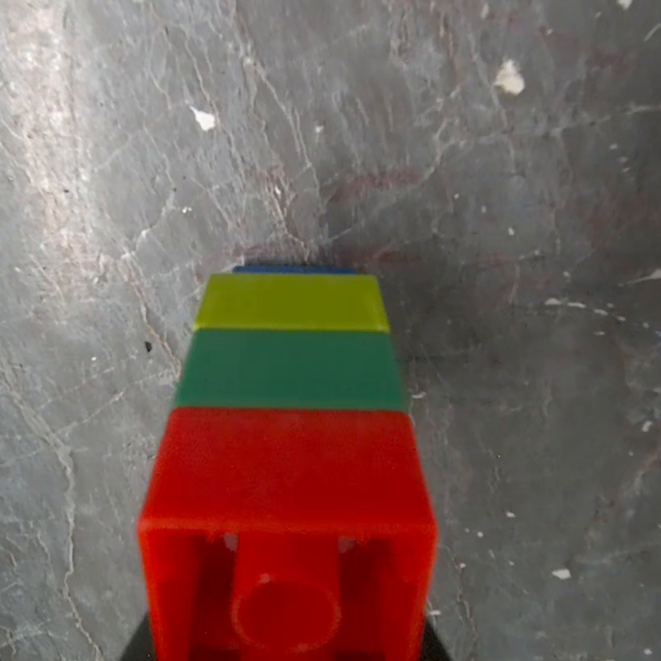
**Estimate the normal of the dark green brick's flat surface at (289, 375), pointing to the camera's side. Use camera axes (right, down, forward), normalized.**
(0.05, -0.88, -0.48)

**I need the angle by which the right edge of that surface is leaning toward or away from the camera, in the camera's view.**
3 degrees away from the camera.

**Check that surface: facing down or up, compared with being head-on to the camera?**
Up.

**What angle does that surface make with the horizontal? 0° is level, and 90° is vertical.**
88 degrees.

